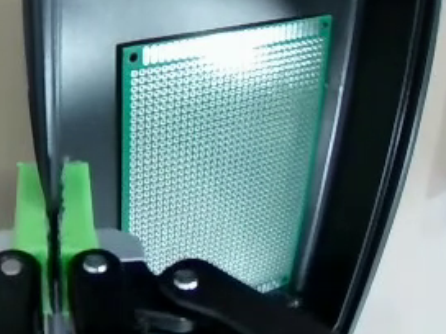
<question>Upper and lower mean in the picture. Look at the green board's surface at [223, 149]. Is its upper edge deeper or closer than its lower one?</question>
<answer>Closer.</answer>
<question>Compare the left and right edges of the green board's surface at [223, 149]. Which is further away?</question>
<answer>Right.</answer>
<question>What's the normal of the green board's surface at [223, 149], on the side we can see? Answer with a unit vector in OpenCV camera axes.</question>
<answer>x=0.52, y=0.48, z=-0.71</answer>
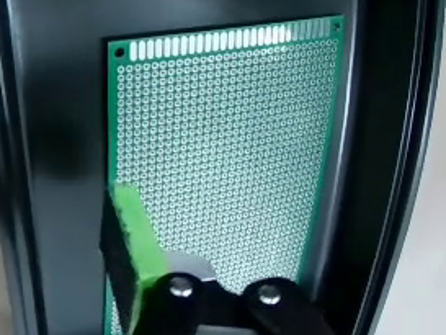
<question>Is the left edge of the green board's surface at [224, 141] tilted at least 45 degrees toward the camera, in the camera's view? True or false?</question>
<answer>False.</answer>
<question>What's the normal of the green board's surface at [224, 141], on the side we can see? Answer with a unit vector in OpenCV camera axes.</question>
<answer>x=0.43, y=0.48, z=-0.76</answer>
